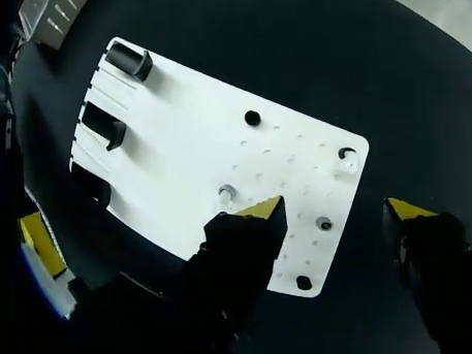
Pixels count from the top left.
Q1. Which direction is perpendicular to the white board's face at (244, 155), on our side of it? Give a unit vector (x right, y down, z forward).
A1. (-0.17, 0.10, -0.98)

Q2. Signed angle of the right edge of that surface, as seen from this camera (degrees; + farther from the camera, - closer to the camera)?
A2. -7

